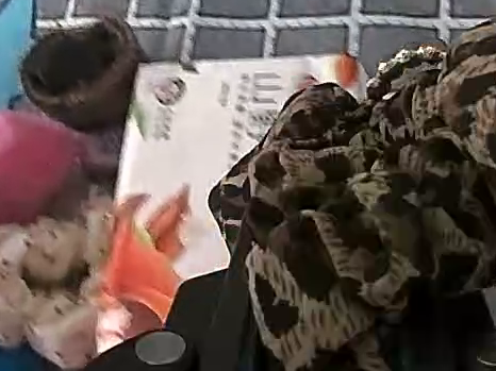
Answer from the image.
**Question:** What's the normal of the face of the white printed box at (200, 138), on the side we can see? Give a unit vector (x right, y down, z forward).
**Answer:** (-0.34, -0.31, -0.89)

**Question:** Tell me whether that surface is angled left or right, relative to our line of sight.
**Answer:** Left.

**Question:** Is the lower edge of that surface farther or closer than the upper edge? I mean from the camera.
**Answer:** Closer.

